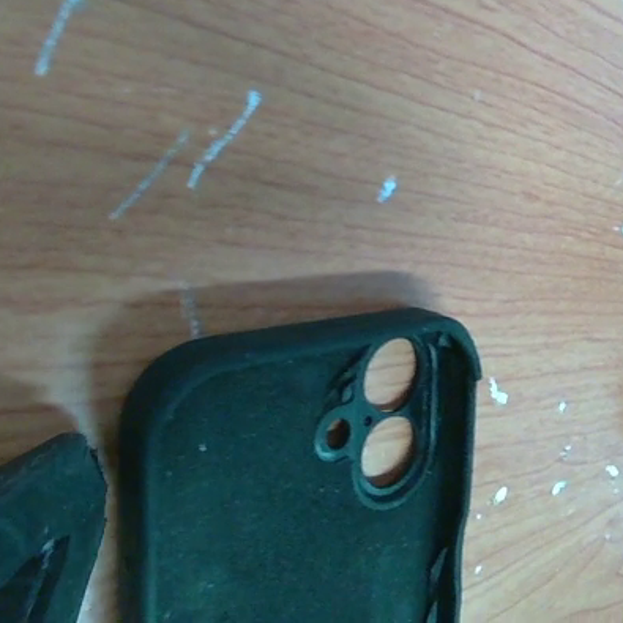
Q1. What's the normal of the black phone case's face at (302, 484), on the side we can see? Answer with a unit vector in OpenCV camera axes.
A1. [0.58, 0.23, -0.78]

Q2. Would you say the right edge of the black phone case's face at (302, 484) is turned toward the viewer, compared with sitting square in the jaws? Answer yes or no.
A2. no

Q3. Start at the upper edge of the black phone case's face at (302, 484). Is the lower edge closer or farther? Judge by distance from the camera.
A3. farther

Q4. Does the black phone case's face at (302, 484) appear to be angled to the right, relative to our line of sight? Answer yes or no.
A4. yes

